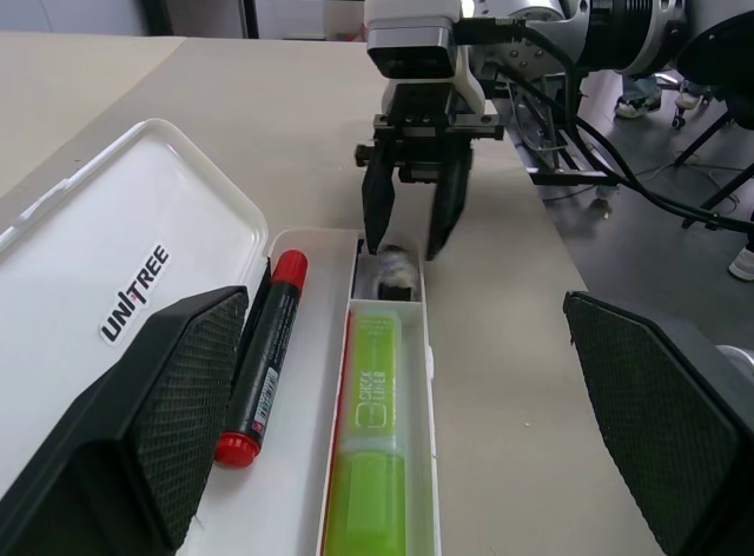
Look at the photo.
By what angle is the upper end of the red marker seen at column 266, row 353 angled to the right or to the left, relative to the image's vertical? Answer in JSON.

{"direction": "right", "degrees": 16}

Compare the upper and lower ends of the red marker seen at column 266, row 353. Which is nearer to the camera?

lower

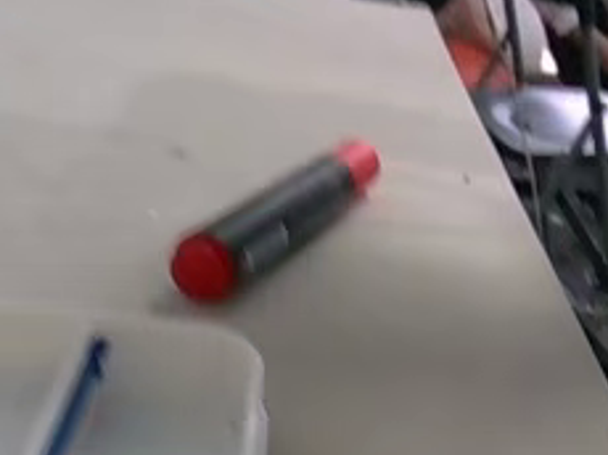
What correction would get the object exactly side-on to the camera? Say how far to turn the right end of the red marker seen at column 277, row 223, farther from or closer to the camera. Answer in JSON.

{"turn": "closer", "degrees": 58}

